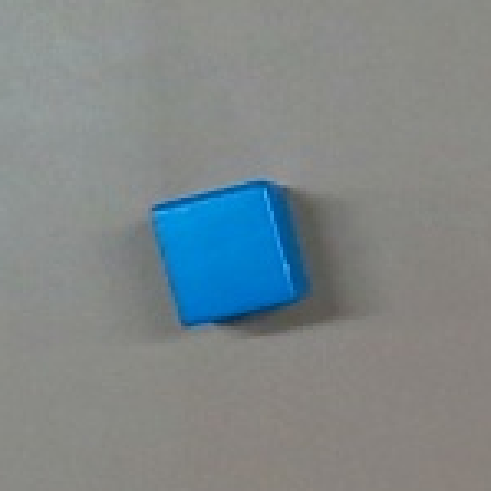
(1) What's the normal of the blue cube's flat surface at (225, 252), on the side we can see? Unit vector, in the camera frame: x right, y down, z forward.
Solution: (-0.17, 0.02, -0.98)
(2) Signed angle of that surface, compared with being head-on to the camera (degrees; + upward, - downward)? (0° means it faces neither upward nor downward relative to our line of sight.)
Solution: -1
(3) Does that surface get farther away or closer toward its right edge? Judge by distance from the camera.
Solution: Closer
